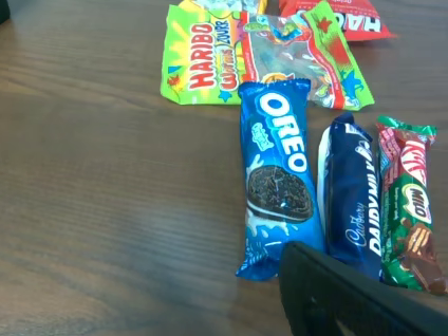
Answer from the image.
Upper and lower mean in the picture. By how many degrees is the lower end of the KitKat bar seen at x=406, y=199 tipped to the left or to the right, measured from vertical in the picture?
to the right by 2 deg
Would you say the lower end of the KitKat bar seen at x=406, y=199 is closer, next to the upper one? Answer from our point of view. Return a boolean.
true
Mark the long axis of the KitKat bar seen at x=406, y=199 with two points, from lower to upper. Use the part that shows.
x=409, y=288 and x=404, y=115
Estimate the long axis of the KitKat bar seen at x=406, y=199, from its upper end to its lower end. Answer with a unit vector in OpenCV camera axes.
[-0.26, 0.76, -0.60]
